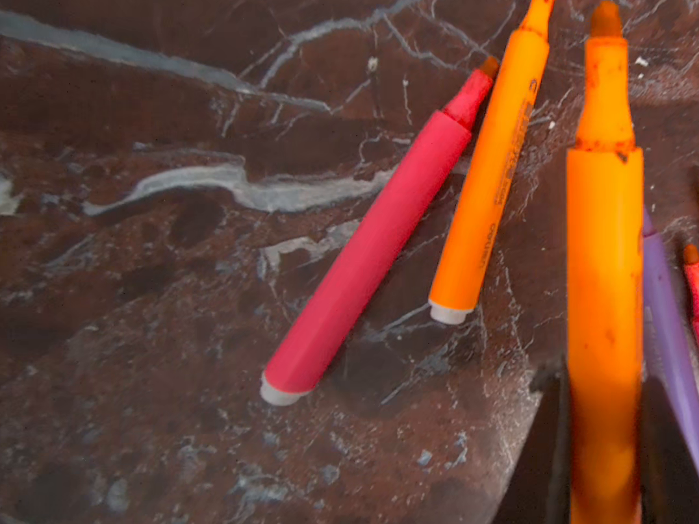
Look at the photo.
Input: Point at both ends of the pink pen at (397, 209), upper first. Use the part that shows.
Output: (494, 58) and (272, 404)
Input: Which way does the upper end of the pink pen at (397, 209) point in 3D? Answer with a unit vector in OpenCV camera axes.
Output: x=0.49, y=-0.83, z=-0.26
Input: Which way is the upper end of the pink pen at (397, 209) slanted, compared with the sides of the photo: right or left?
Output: right
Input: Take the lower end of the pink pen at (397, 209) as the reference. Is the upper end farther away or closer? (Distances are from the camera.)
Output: closer
